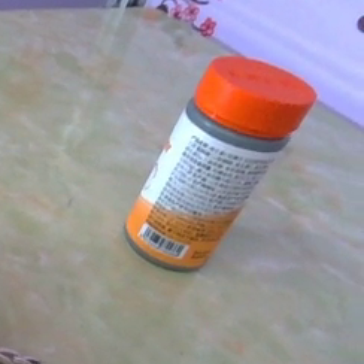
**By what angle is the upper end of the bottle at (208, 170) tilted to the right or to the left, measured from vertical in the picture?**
33° to the right.

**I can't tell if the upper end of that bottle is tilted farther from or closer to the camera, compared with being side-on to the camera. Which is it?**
Closer to the camera.

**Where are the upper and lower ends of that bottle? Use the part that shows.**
(275, 66) and (150, 261)

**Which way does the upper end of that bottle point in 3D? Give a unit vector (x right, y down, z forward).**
x=0.43, y=-0.79, z=-0.44

